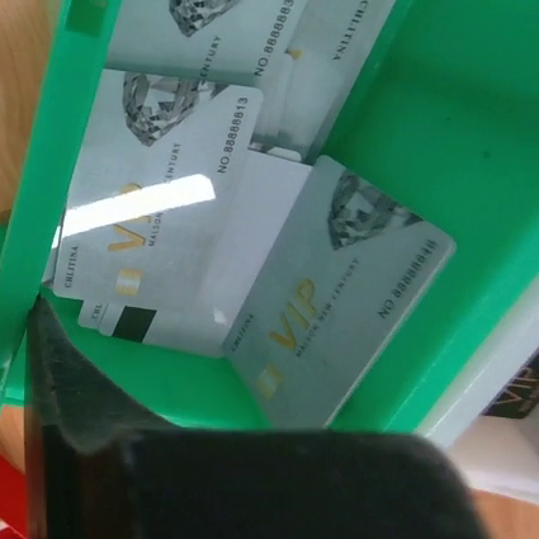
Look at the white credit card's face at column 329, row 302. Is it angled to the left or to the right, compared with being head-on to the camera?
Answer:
Left
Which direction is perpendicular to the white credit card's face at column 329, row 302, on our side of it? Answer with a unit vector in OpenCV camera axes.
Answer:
(-0.80, -0.10, -0.60)
